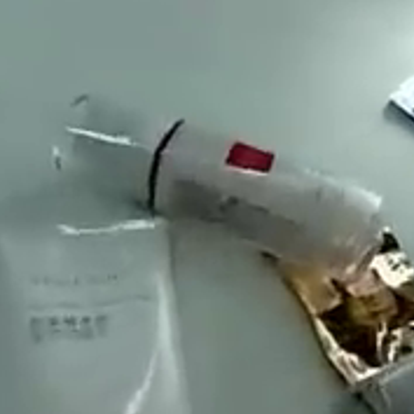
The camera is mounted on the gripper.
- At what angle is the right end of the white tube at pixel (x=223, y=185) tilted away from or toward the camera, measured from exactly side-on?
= Toward the camera by 7°
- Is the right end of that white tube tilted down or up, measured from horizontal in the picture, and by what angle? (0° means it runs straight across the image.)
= Down by 20°
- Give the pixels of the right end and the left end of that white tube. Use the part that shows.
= (x=377, y=247) and (x=64, y=133)
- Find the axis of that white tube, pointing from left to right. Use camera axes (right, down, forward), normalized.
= (0.93, 0.34, -0.13)
